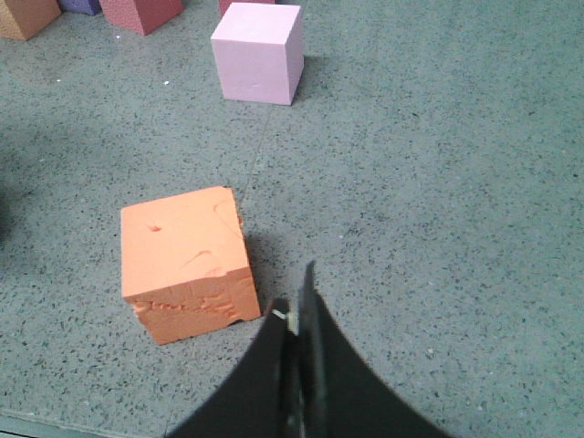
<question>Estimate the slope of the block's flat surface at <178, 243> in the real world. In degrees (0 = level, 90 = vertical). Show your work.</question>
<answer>Normal (right, down, forward): x=-0.04, y=-0.61, z=-0.79
Up: x=-0.05, y=-0.61, z=-0.79
Result: 1 degree</answer>
